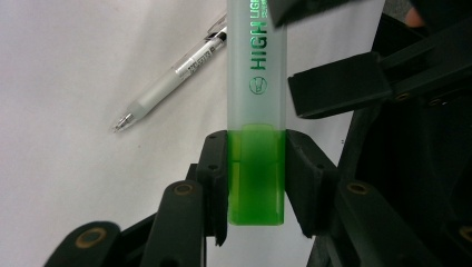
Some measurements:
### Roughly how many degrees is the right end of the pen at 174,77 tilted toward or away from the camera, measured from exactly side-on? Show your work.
Ends: right 233,25; left 113,130
Axis, left to right (right, down, forward): [0.72, -0.69, 0.11]
Result: 5 deg away

